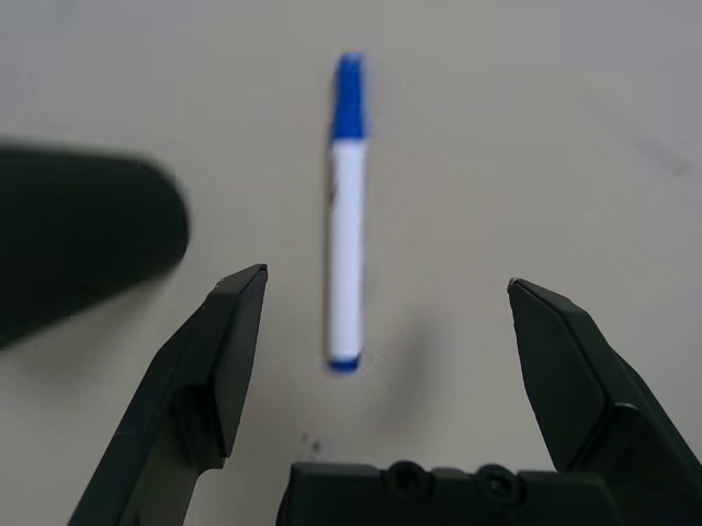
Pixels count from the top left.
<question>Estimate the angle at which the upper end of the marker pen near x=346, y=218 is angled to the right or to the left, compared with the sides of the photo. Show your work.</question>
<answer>Ends: upper x=351, y=52; lower x=341, y=373
Result: right by 2 degrees</answer>
